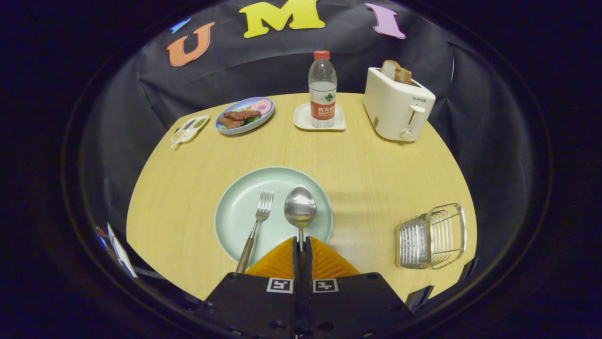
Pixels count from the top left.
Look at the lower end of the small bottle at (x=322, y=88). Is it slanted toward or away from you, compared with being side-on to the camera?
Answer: away
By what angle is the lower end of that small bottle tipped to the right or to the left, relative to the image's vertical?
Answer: 1 deg left
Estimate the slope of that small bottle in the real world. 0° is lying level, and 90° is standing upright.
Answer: 86 deg
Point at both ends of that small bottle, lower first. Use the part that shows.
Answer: (x=321, y=128) and (x=322, y=50)
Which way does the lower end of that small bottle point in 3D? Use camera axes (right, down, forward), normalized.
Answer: x=0.07, y=0.60, z=0.80
